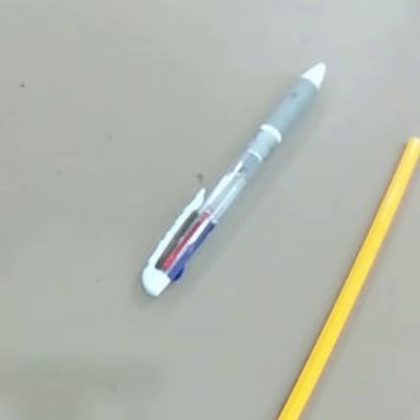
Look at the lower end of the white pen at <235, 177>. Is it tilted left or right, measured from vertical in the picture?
left
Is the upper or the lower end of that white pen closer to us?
lower
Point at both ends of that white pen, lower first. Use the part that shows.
<145, 290> and <326, 66>
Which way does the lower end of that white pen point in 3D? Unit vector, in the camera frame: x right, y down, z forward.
[-0.58, 0.72, -0.38]
